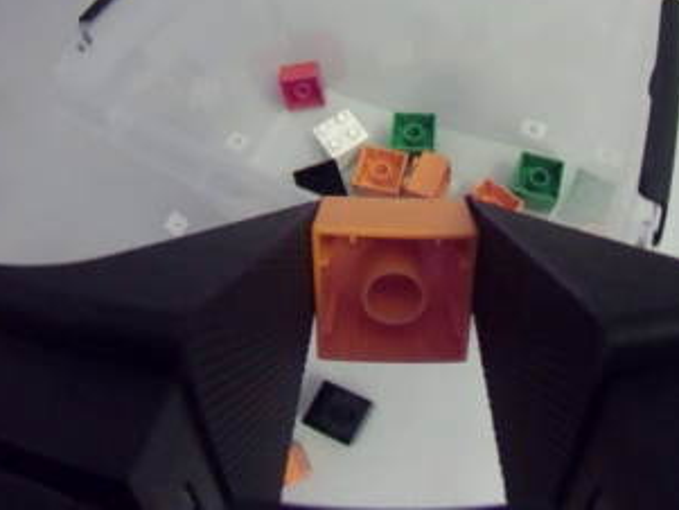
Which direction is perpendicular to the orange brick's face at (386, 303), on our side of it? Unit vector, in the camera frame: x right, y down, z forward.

(-0.15, 0.40, -0.90)

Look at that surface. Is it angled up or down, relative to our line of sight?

down

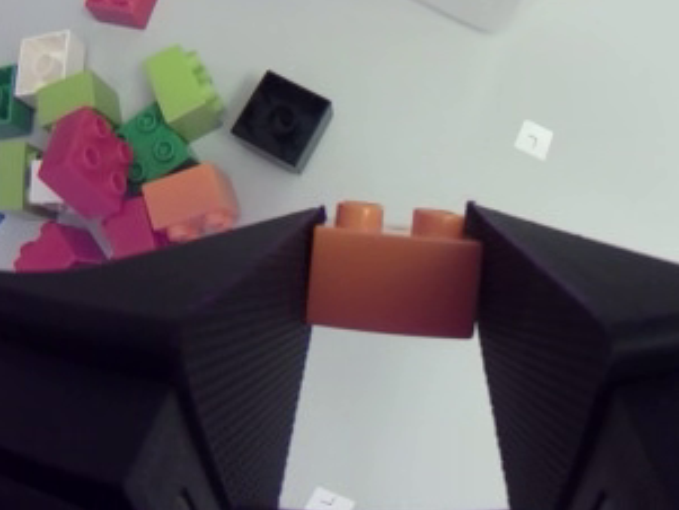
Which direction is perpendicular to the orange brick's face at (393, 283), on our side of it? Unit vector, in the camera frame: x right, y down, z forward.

(-0.18, 0.23, -0.96)

